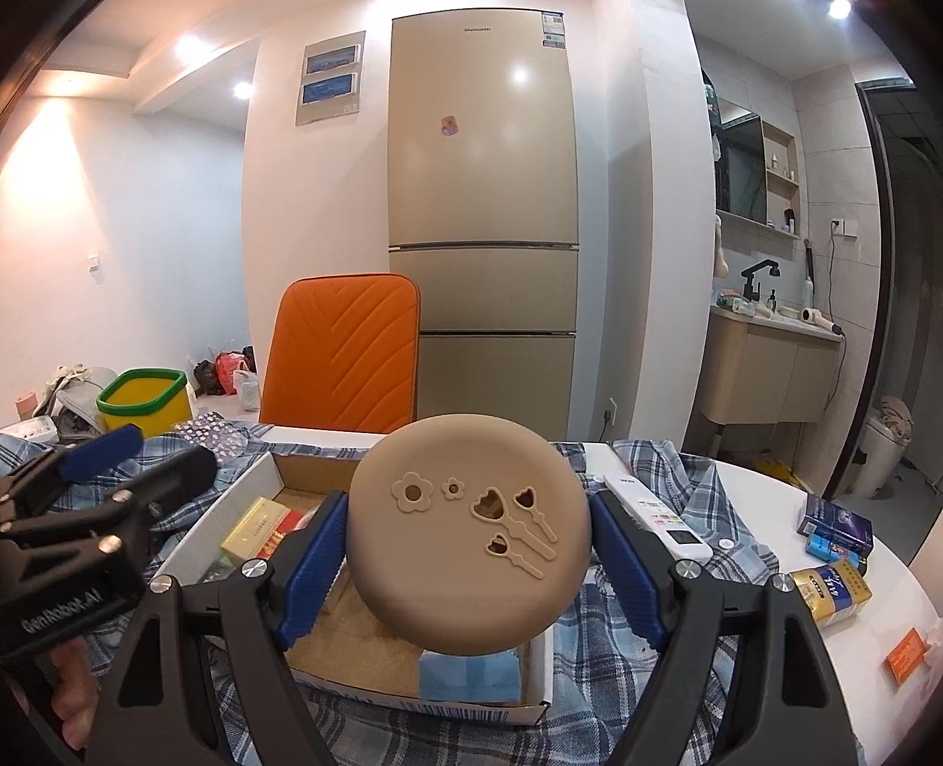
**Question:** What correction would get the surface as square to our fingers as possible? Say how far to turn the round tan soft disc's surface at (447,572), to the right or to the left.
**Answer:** turn it left by 1°

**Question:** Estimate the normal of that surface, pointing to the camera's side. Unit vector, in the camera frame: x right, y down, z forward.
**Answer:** x=0.01, y=-0.52, z=-0.85

